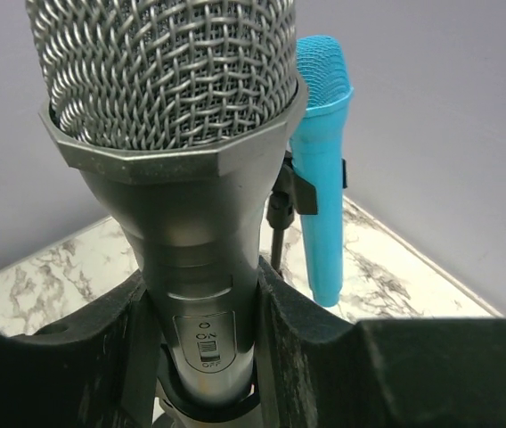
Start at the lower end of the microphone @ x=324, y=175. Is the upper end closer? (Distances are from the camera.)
Yes.

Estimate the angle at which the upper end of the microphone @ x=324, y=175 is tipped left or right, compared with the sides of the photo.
0°.

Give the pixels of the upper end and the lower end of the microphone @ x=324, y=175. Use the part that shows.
x=324, y=34 and x=323, y=306

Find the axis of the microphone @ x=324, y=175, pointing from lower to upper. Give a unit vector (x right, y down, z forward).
x=-0.13, y=-0.76, z=-0.64

